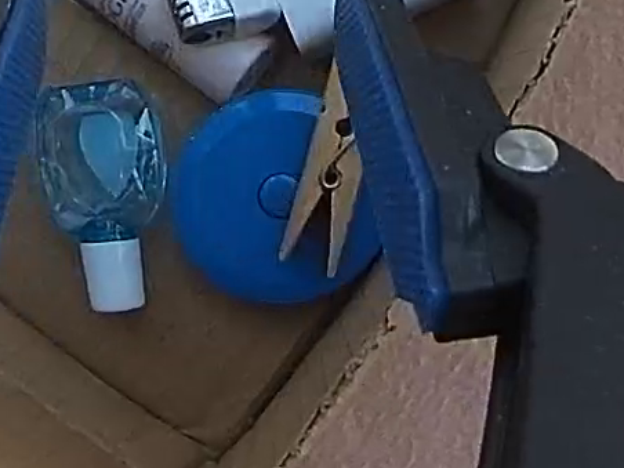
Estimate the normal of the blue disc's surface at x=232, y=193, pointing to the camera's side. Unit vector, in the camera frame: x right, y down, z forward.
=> (-0.16, 0.11, -0.98)
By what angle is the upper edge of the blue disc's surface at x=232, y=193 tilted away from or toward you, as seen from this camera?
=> Toward by 3 degrees.
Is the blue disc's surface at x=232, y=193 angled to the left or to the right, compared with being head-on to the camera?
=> Left.
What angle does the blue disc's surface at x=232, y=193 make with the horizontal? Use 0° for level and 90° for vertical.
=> 7 degrees.
